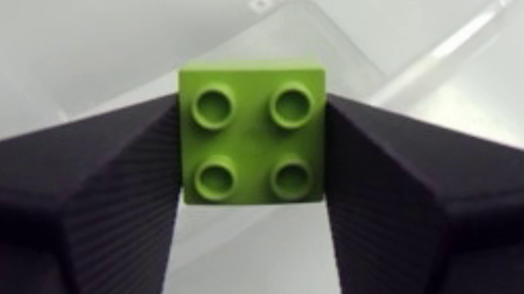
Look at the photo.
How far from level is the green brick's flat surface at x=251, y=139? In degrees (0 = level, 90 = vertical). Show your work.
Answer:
Normal (right, down, forward): x=0.03, y=0.24, z=-0.97
Up: x=0.01, y=-0.37, z=-0.93
Result: 36 degrees.
